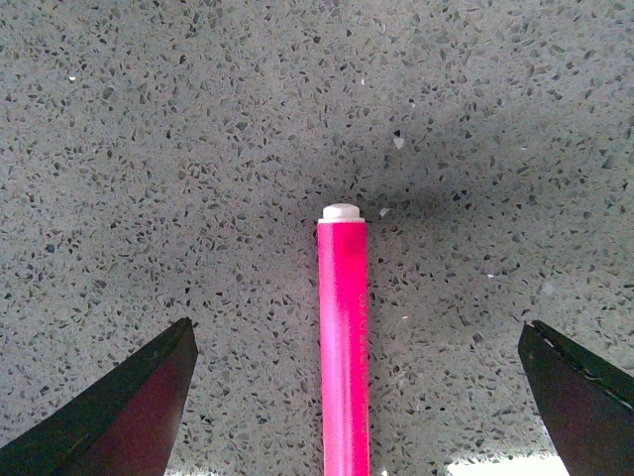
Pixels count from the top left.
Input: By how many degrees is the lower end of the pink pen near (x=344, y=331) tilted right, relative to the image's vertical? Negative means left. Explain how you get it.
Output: Ends: lower (x=347, y=475); upper (x=341, y=204)
Result: 1
